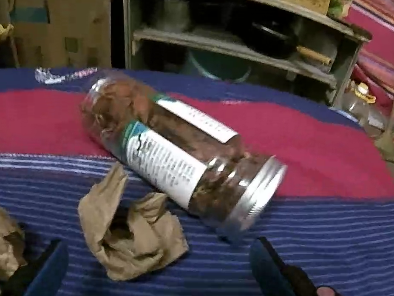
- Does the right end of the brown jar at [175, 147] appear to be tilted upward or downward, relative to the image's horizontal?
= down
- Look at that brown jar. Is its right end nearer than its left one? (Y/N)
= Y
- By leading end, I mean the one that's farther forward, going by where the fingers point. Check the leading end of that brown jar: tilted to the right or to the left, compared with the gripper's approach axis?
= left
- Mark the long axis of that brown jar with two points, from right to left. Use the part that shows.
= [262, 210] and [86, 86]
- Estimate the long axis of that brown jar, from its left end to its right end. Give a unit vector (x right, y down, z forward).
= [0.77, 0.52, -0.37]
